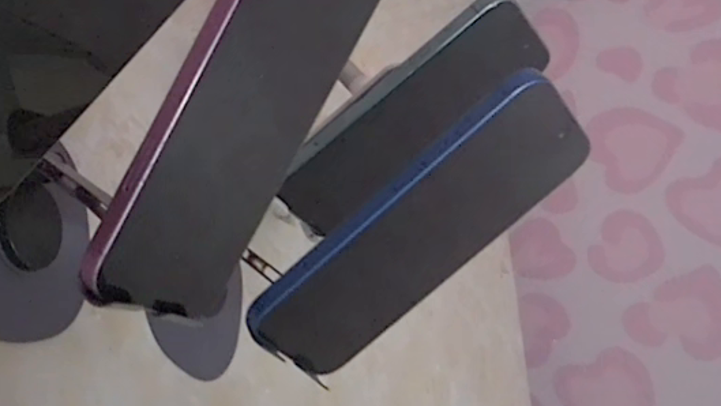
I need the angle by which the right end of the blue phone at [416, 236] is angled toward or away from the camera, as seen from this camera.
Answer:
Toward by 5 degrees
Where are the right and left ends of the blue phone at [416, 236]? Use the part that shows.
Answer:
[567, 100] and [274, 363]
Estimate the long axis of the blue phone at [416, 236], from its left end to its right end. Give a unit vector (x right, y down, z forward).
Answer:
[0.73, -0.67, -0.10]
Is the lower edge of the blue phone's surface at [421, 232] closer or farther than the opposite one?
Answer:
Farther
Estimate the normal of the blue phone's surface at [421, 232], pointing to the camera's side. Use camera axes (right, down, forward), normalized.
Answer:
[0.50, 0.64, -0.58]
